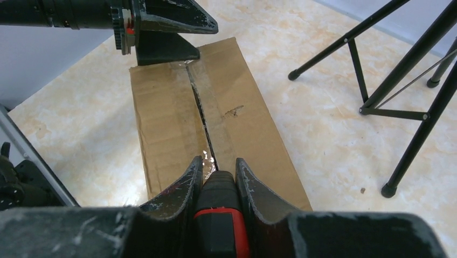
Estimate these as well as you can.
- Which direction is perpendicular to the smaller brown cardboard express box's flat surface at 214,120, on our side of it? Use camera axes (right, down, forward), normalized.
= [-0.04, -0.45, -0.89]
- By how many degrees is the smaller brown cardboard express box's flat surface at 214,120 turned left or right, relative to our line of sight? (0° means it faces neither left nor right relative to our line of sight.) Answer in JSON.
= {"direction": "left", "degrees": 6}
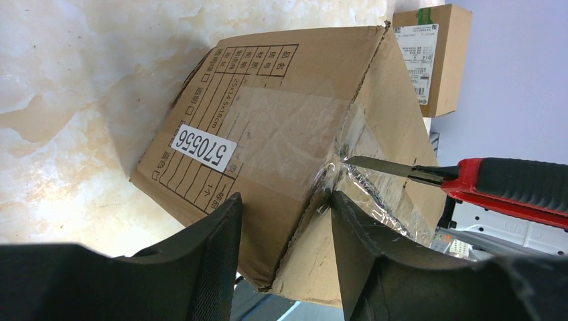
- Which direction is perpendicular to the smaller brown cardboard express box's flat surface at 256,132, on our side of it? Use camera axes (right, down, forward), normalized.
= [-0.57, -0.39, -0.73]
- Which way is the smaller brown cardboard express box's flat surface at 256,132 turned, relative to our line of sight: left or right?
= left
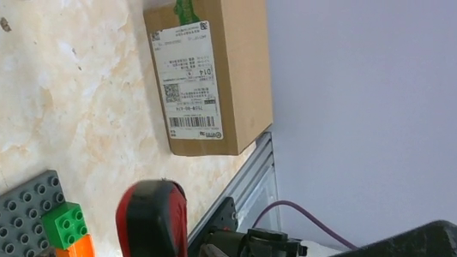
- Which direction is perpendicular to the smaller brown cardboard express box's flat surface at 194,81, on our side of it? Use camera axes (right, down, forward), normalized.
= [-0.40, 0.32, -0.85]
